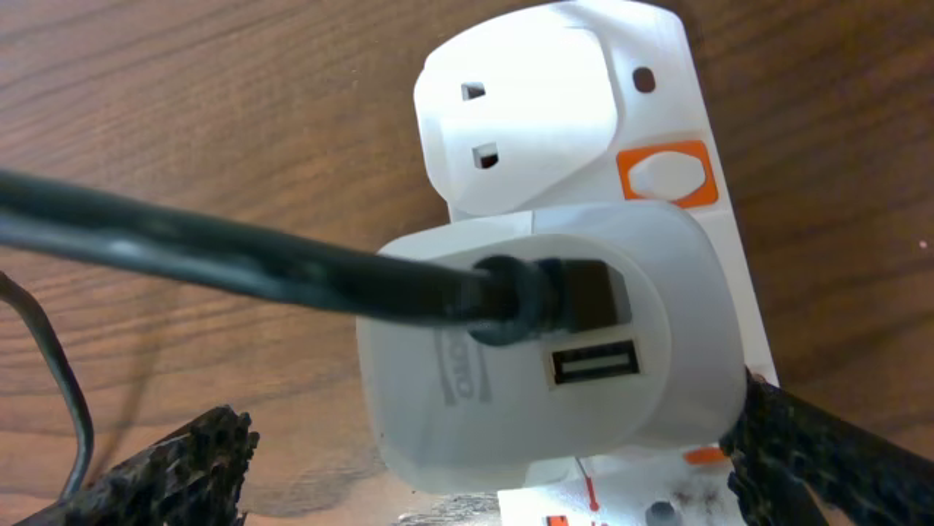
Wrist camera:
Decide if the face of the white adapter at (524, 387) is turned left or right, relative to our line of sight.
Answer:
Left.
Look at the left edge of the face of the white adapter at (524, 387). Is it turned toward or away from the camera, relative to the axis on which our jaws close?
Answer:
Away from the camera.
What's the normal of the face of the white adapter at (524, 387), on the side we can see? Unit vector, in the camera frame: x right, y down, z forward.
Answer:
x=-0.28, y=-0.10, z=-0.96
